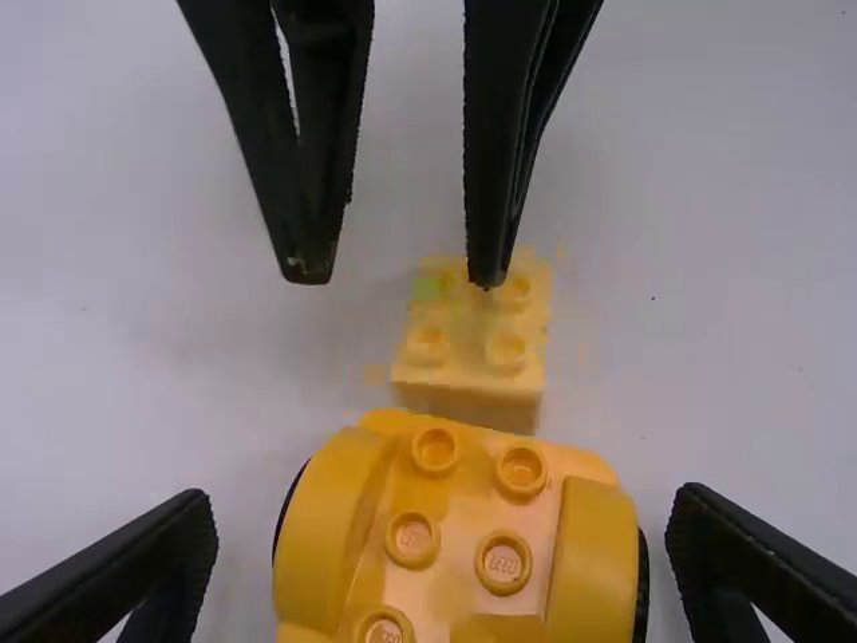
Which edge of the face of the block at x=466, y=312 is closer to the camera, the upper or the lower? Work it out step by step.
Normal (right, down, forward): [-0.09, -0.57, -0.82]
Result: lower

